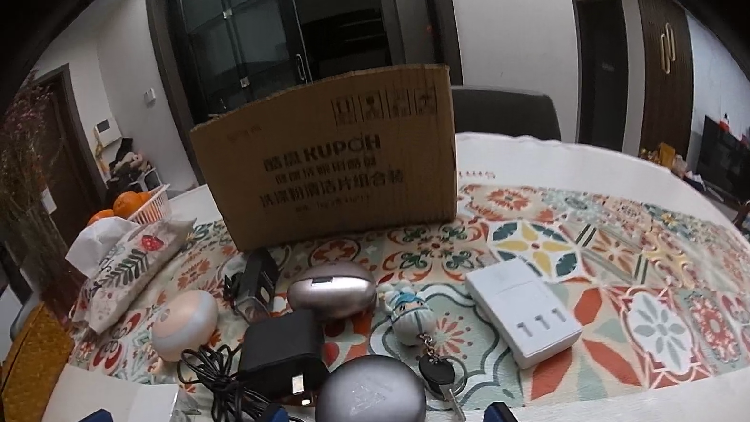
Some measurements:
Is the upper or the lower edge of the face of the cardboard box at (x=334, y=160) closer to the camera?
Upper.

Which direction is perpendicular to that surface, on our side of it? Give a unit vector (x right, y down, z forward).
(-0.03, 0.49, -0.87)

